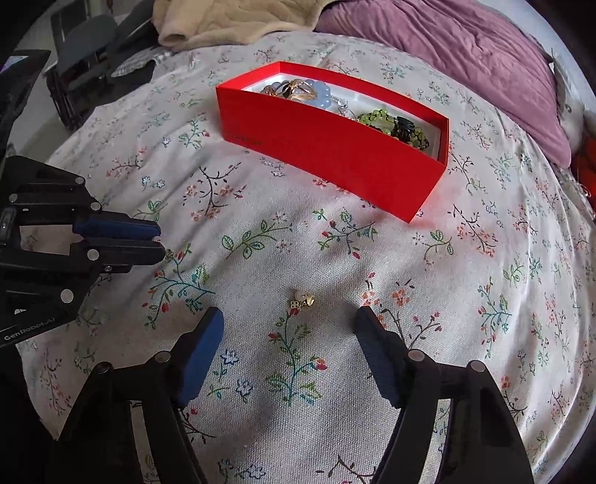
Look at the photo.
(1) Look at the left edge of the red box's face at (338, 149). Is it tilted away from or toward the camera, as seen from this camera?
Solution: away from the camera
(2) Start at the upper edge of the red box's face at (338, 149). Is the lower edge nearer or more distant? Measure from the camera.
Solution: more distant
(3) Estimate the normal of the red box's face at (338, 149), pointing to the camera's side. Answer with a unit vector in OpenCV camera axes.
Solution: [-0.53, 0.71, -0.48]
